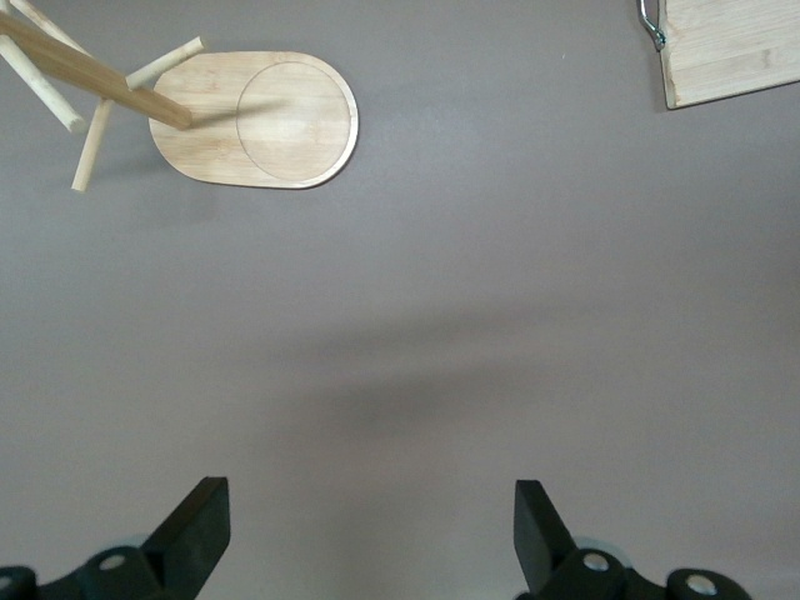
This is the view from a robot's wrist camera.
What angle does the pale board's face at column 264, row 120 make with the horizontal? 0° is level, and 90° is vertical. 1 deg
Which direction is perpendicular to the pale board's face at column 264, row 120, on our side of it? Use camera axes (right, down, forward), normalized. [0.00, 0.17, -0.99]
